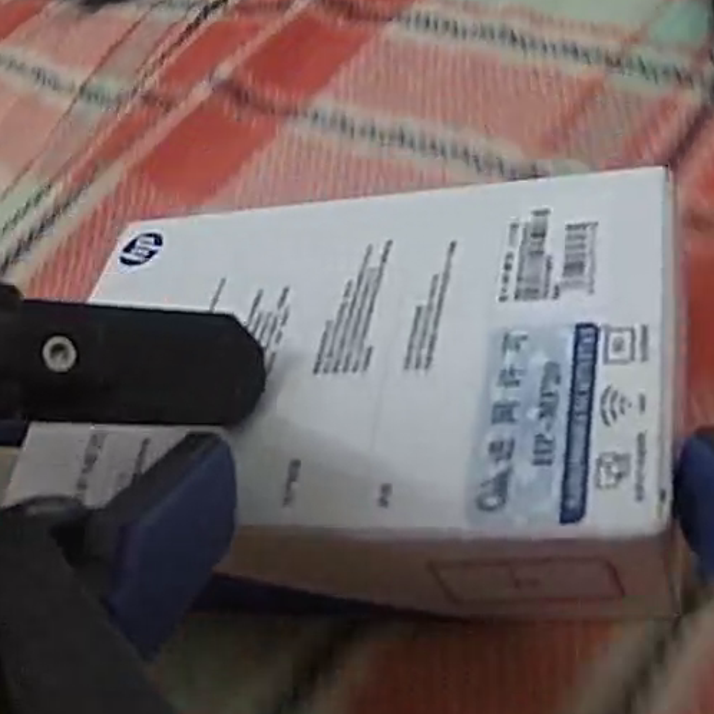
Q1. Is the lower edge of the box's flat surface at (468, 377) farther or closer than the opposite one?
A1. closer

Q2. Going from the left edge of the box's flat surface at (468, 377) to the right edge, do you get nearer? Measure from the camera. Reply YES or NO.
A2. YES

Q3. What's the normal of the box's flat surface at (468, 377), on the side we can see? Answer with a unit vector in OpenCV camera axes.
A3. x=-0.31, y=-0.60, z=-0.74

